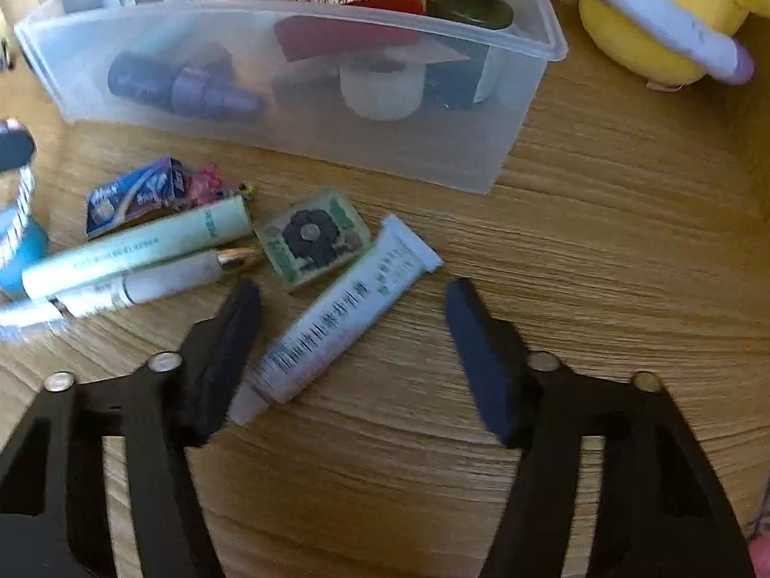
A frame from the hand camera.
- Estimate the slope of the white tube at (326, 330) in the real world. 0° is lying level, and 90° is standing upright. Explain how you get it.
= Ends: right (420, 238); left (228, 416)
Axis, left to right (right, down, forward): [0.69, -0.70, 0.18]
Up: [0.05, -0.39, -0.92]
Result: 8 degrees
